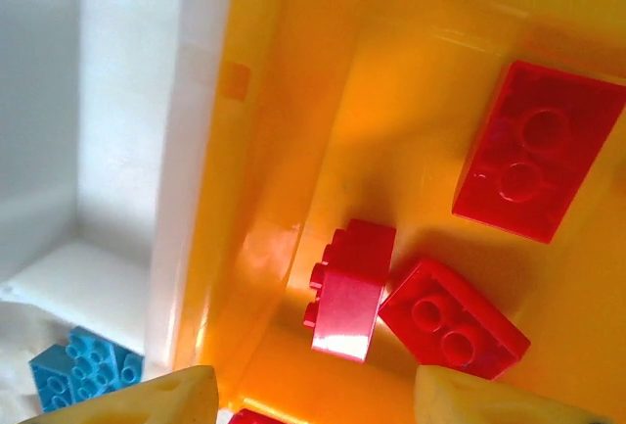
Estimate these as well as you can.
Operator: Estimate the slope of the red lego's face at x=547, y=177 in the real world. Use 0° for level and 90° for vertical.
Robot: 3 deg
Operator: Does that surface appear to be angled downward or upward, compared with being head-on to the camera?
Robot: down
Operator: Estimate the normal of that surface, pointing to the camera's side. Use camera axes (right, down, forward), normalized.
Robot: (-0.29, 0.27, -0.92)
